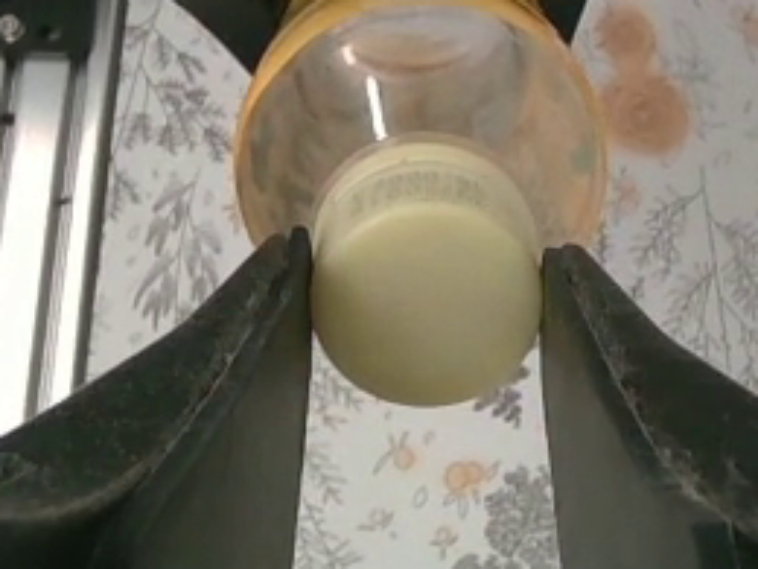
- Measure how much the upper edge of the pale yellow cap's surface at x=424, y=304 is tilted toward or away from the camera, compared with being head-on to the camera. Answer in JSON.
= {"direction": "toward", "degrees": 29}
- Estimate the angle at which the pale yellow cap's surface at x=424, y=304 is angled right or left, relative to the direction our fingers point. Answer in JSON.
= {"direction": "right", "degrees": 3}
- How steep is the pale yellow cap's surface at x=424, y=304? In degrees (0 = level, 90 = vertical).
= 41°
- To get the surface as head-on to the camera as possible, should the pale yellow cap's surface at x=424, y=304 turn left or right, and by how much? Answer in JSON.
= {"turn": "left", "degrees": 2}
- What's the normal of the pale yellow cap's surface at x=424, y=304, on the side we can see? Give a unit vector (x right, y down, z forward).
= [-0.01, 0.47, -0.88]
